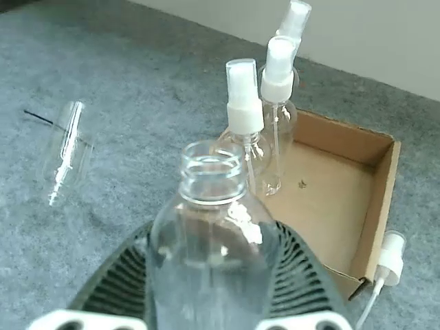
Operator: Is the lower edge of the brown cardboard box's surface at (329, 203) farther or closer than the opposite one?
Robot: Closer
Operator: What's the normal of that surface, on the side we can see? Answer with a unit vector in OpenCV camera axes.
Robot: [0.00, -0.67, -0.74]
